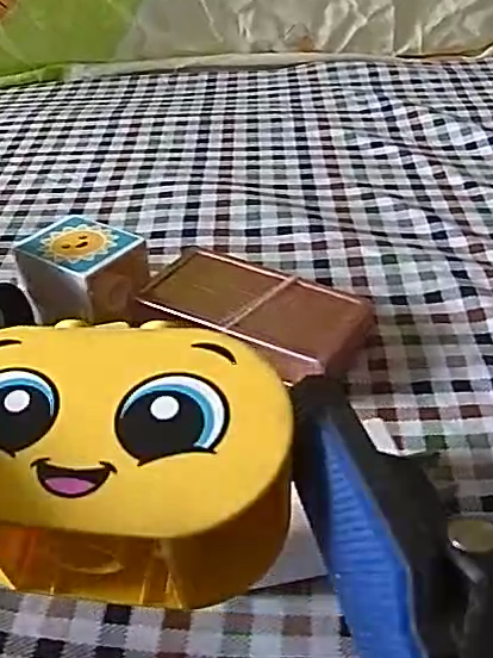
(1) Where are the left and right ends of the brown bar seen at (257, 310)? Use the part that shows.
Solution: (151, 264) and (364, 355)
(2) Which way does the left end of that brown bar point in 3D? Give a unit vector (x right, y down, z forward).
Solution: [-0.80, -0.37, 0.48]
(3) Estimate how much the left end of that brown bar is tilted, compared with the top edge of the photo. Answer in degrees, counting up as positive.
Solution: 23
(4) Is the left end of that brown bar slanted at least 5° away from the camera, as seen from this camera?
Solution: Yep
